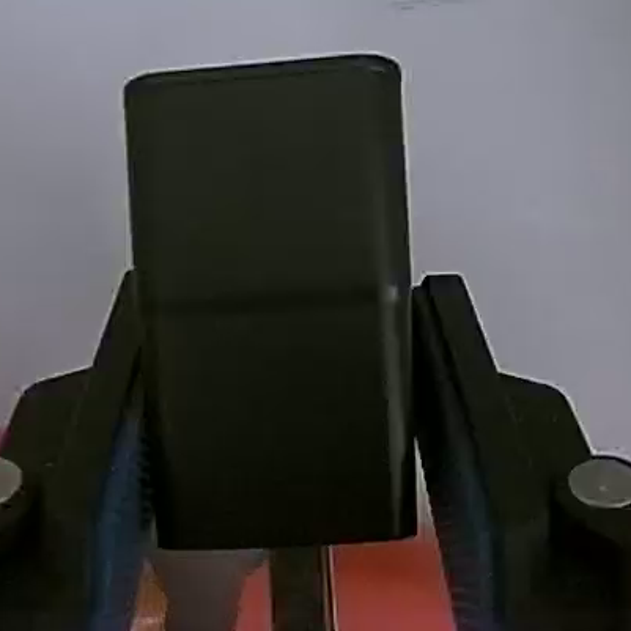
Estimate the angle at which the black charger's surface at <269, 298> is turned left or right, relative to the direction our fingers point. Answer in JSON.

{"direction": "left", "degrees": 6}

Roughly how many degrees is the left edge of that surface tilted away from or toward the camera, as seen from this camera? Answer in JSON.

{"direction": "away", "degrees": 5}

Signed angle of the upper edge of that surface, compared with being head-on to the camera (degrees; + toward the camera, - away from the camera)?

-1

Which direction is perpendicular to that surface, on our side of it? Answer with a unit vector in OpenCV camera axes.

(-0.05, -0.01, -1.00)

